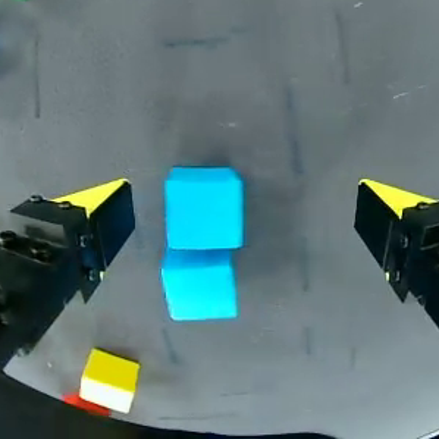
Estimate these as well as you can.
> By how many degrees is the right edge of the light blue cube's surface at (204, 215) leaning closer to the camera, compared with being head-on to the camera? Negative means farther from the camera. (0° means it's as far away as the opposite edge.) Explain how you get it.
Normal (right, down, forward): [0.04, 0.35, -0.94]
Result: 0
